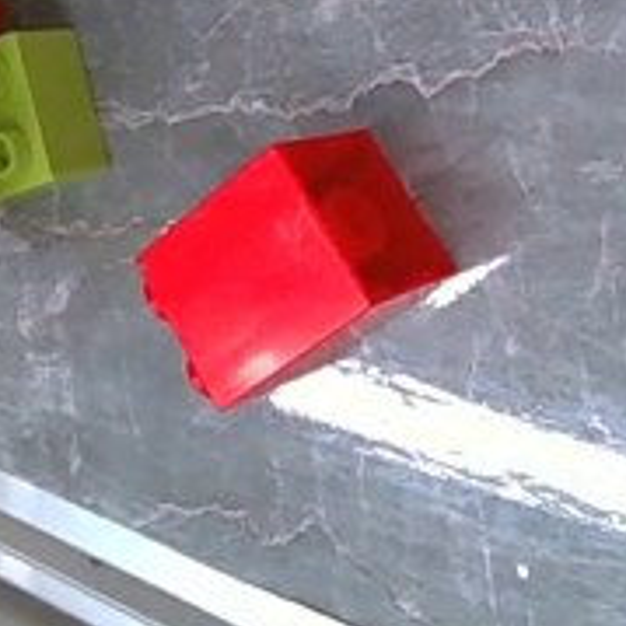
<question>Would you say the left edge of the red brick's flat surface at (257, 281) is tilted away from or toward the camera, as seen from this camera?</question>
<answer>Away from the camera.</answer>
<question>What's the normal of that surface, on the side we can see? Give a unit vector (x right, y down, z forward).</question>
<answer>(-0.52, 0.18, -0.83)</answer>
